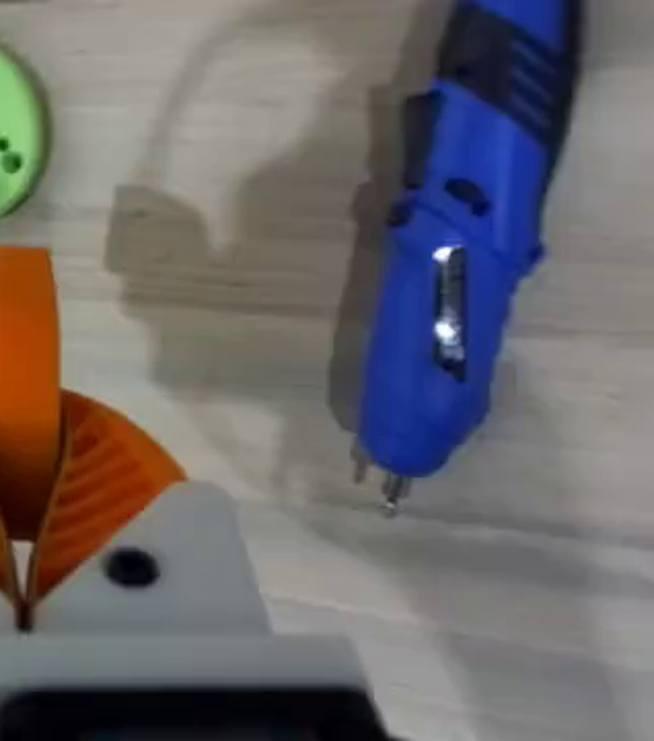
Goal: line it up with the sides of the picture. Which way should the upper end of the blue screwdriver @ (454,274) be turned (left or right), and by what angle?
Turn it left by 15°.

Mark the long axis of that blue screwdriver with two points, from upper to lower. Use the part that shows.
(528,0) and (389,512)

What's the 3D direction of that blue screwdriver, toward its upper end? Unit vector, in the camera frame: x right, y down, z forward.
(0.21, -0.95, -0.21)

